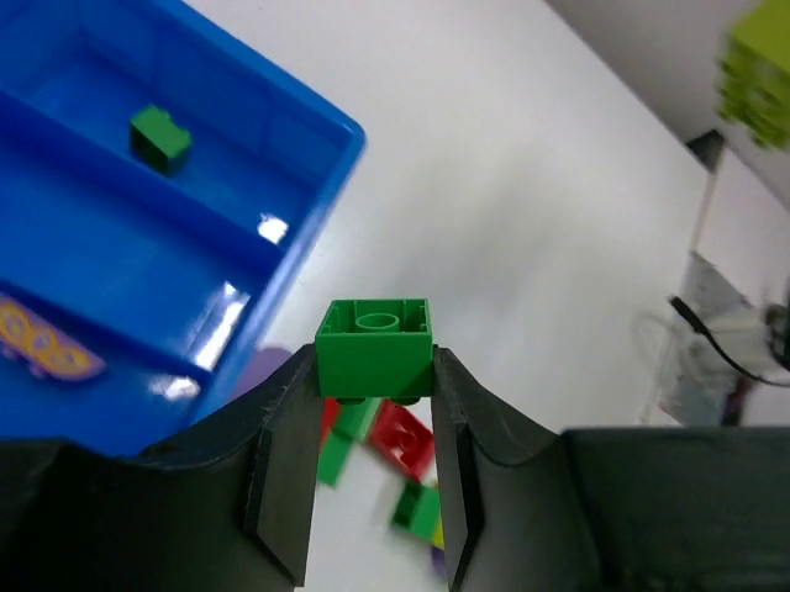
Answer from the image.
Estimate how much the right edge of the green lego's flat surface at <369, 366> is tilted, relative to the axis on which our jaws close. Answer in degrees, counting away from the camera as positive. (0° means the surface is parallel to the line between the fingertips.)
-2
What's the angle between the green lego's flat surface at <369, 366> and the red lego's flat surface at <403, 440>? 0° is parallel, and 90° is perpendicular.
32 degrees
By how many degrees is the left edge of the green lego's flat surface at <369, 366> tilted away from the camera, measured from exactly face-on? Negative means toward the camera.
6
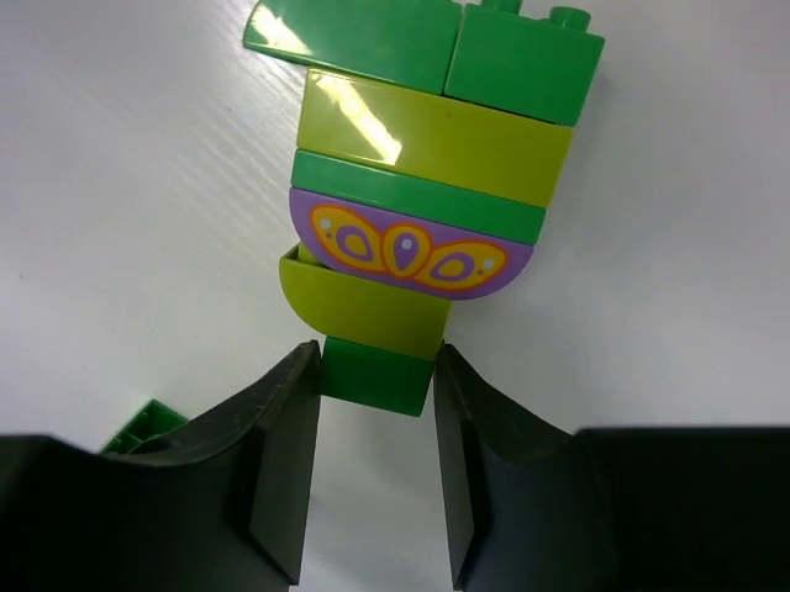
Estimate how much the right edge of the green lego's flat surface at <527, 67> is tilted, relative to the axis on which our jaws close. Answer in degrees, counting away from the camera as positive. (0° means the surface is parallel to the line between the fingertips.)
-2
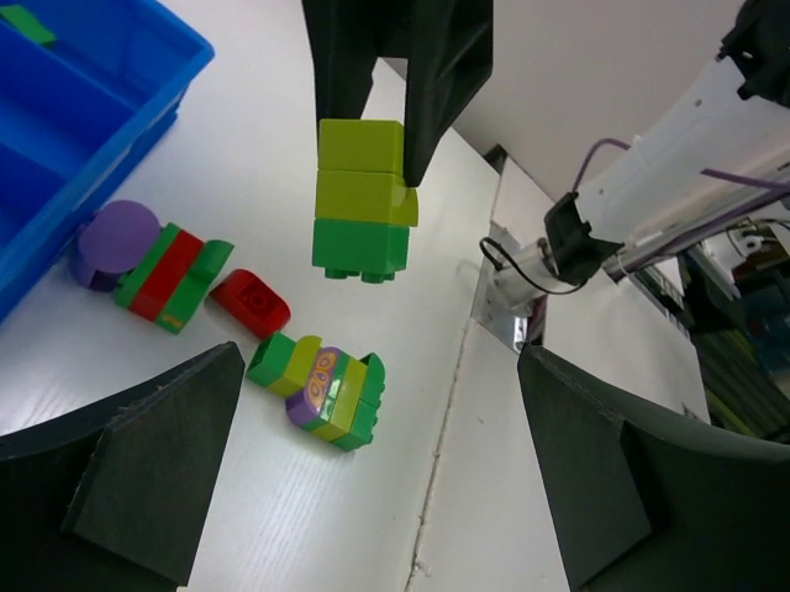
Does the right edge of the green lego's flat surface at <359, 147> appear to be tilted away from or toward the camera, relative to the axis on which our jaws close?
Toward
